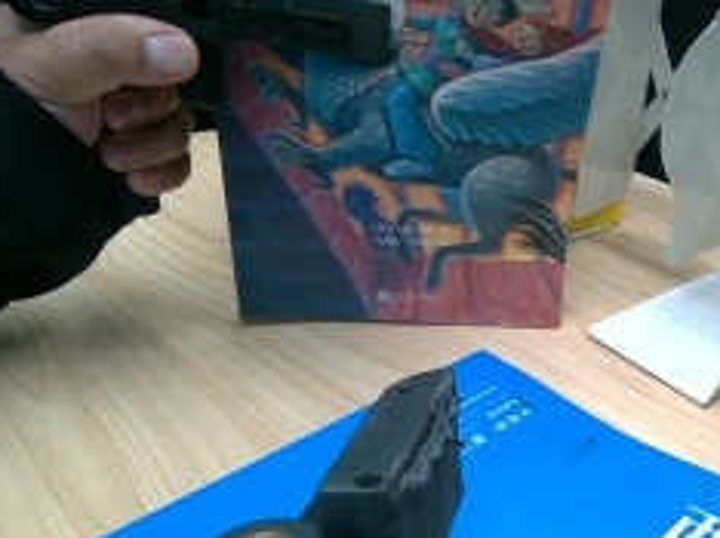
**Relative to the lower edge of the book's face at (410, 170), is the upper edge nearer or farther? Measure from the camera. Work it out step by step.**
Normal (right, down, forward): (-0.10, 0.39, -0.92)
Result: nearer

